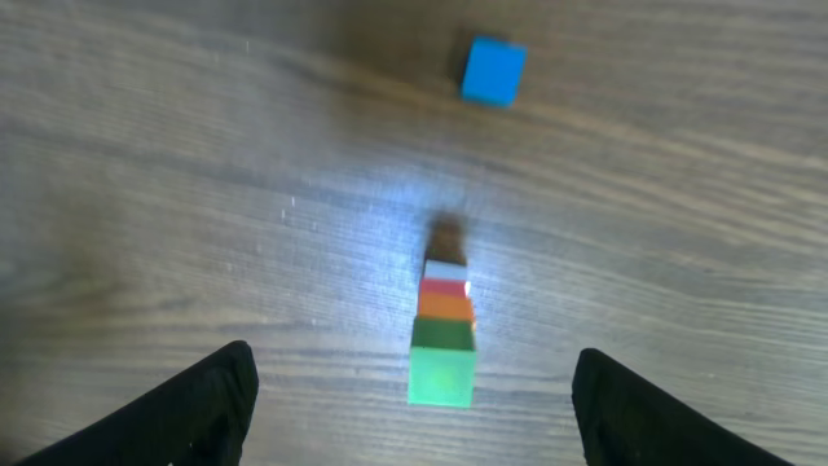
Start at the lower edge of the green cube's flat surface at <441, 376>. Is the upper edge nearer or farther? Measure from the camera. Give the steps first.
Normal (right, down, forward): (-0.05, 0.23, -0.97)
Result: Nearer.
